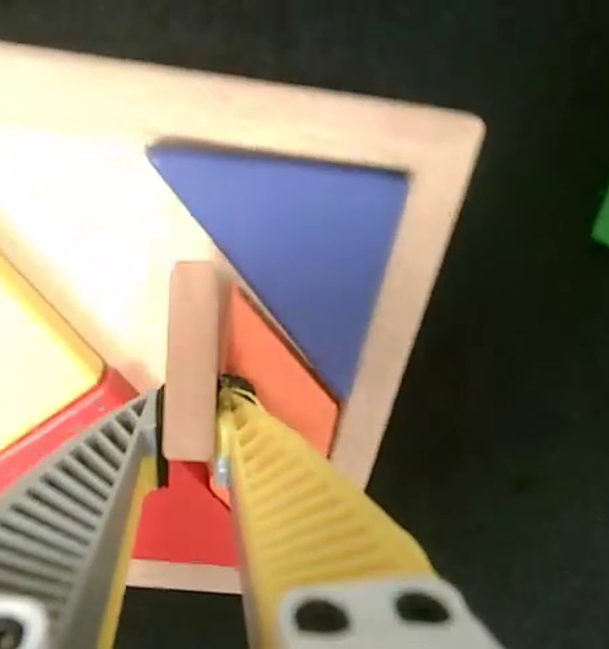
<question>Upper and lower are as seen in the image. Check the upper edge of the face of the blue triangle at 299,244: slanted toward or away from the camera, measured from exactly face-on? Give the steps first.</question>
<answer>Normal (right, down, forward): [0.14, 0.50, -0.86]
Result: toward</answer>
